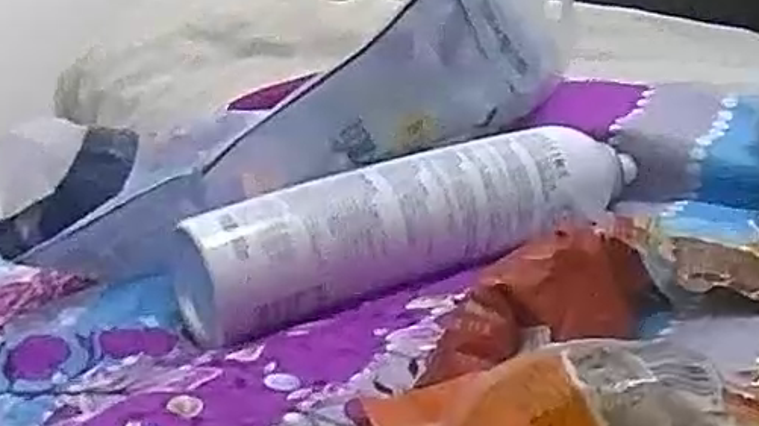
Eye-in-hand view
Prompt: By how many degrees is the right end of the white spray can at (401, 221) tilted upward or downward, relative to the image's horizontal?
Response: Up by 17 degrees

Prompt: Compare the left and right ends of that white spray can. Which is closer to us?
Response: Left

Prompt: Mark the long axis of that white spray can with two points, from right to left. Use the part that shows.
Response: (631, 160) and (177, 301)

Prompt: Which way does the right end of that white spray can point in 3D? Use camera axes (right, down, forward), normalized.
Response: x=0.86, y=-0.25, z=0.45

